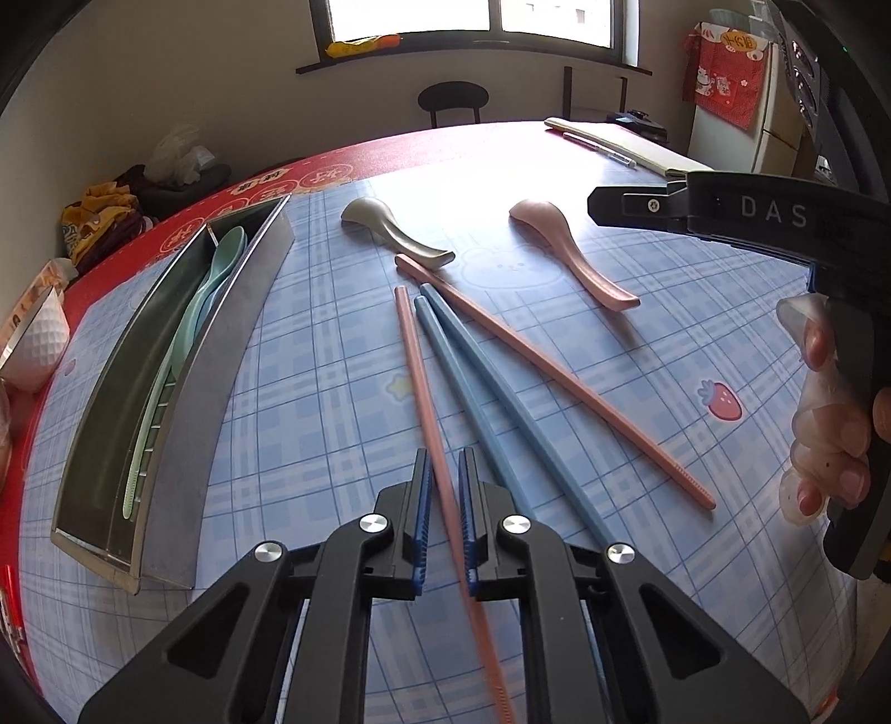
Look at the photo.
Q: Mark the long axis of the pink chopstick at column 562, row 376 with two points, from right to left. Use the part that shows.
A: column 715, row 507 and column 395, row 257
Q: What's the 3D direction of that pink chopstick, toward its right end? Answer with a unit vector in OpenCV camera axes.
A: (0.64, 0.57, -0.52)
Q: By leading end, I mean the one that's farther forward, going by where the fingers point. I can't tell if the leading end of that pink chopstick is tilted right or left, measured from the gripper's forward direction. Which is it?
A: Left
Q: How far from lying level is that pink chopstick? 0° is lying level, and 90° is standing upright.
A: 0°
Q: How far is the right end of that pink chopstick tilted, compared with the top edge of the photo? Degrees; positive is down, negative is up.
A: 38
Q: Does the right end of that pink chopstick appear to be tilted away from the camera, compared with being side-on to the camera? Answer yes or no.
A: No
